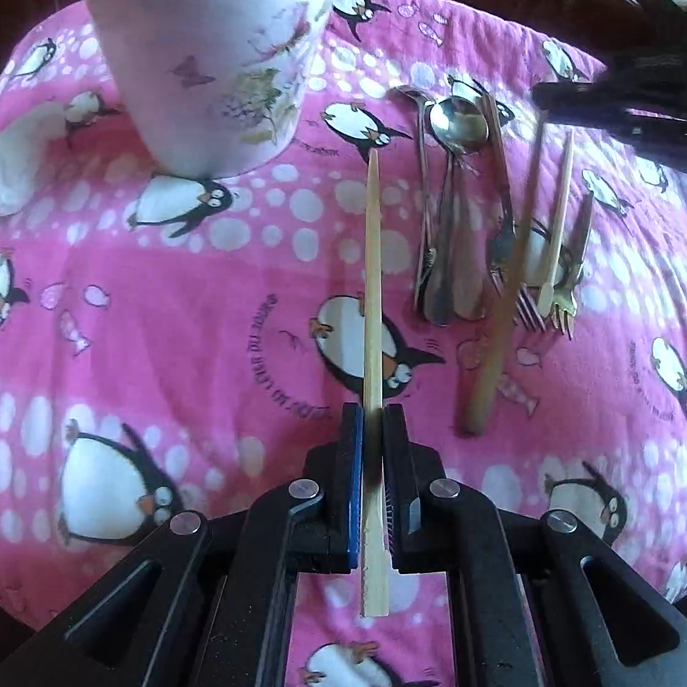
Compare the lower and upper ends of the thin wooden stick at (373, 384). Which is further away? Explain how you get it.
Ends: upper (372, 149); lower (372, 616)
Axis, lower to upper (right, down, forward): [0.03, -0.90, 0.44]
Result: the upper end
